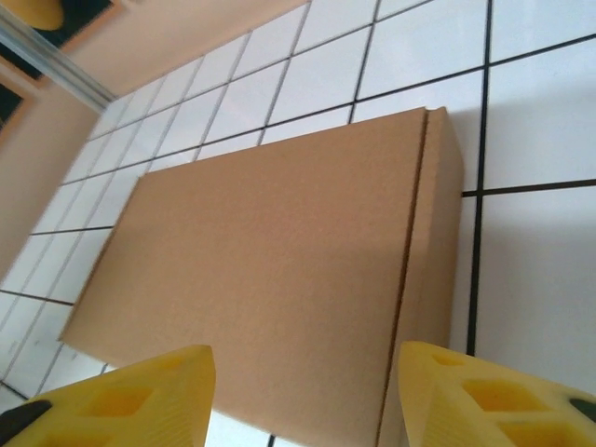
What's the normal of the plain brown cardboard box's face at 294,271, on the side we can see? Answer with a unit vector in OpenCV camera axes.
x=-0.54, y=-0.45, z=-0.71
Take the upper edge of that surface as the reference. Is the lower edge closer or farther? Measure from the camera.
Closer.
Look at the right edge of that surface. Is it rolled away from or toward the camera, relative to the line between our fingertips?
Toward.
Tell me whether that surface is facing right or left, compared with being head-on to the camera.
Left.
